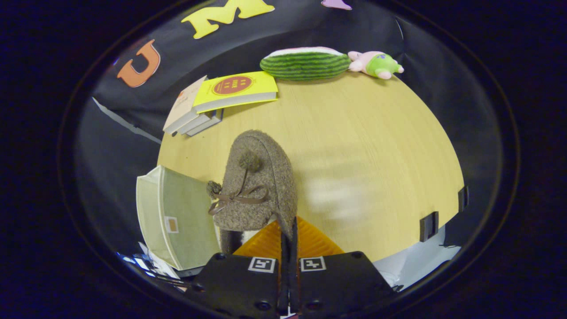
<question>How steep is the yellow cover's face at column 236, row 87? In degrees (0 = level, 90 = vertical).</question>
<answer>21 degrees</answer>
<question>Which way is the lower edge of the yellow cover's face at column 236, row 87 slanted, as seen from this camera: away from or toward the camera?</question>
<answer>toward the camera</answer>
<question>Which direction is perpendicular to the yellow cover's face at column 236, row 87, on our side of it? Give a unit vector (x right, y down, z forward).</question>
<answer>x=0.07, y=-0.41, z=-0.91</answer>
